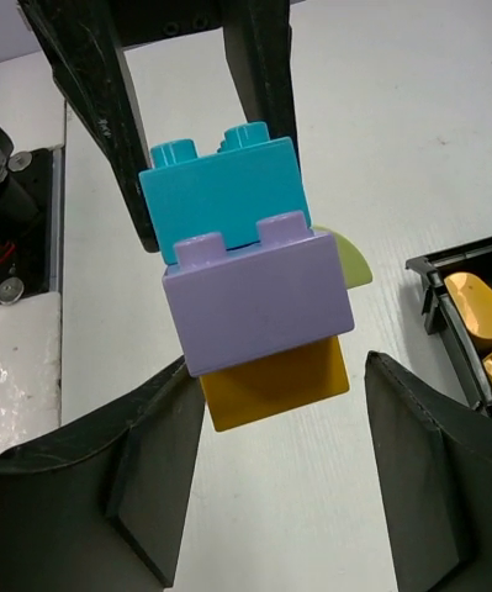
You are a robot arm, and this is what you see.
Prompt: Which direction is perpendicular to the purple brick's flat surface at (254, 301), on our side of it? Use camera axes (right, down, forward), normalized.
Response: x=0.08, y=0.17, z=-0.98

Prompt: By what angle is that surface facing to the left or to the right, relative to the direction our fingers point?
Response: to the right by 13°

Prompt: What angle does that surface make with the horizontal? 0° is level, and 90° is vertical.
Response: 40°

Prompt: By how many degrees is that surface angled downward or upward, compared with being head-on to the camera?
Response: downward by 10°

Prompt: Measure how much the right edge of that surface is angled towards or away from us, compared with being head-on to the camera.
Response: away from us by 6°

